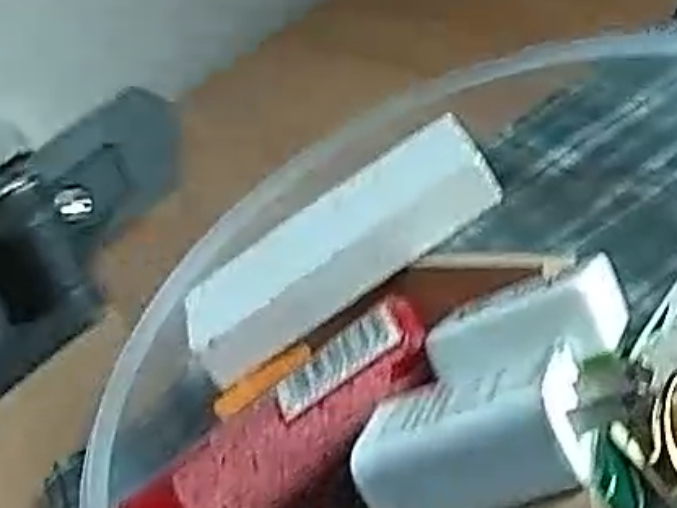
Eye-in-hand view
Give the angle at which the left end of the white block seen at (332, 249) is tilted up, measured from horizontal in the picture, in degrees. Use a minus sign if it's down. -35
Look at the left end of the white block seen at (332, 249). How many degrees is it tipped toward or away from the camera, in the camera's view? Away from the camera by 5°
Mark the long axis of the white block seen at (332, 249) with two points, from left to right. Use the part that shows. (191, 354) and (478, 149)
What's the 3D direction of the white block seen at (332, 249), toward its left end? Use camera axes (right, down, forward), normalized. x=-0.82, y=0.56, z=0.09
